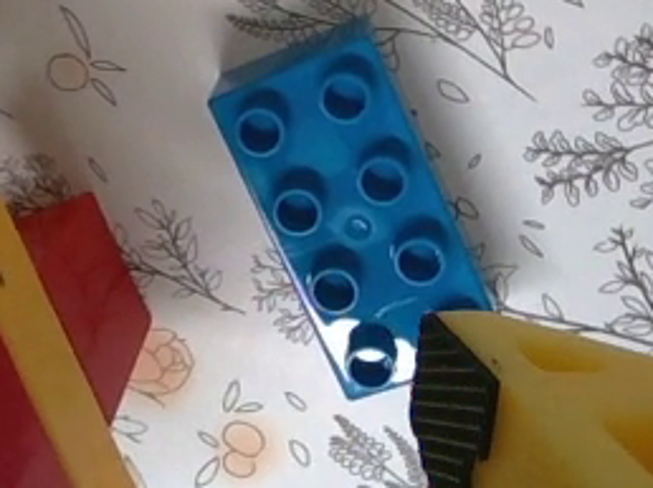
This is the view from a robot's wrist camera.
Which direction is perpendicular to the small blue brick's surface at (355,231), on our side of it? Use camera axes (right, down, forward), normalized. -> (-0.01, 0.41, -0.91)
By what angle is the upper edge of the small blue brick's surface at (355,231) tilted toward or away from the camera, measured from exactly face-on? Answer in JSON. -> {"direction": "toward", "degrees": 23}
